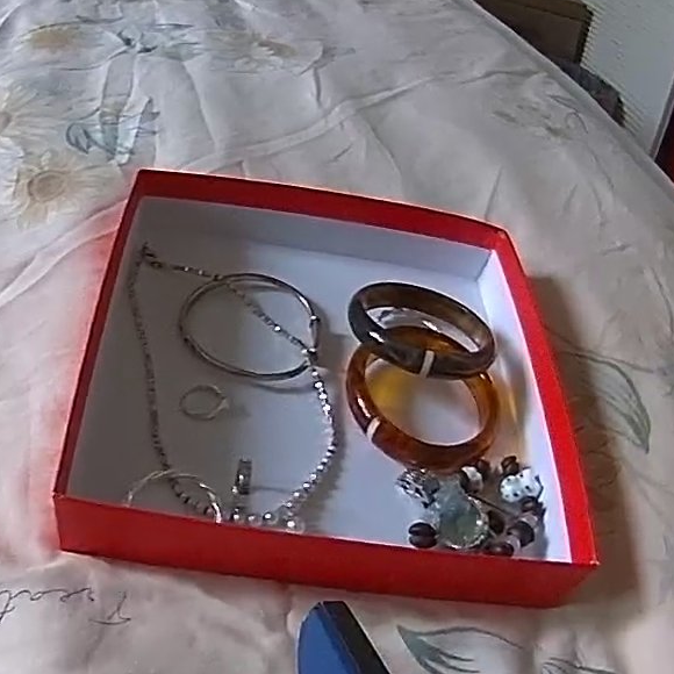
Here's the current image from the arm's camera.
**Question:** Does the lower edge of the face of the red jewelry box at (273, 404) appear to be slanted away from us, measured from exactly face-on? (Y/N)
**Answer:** N

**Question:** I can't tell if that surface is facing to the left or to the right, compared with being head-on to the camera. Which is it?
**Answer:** To the right.

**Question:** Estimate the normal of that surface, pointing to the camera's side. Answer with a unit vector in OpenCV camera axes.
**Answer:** (0.21, -0.70, -0.68)

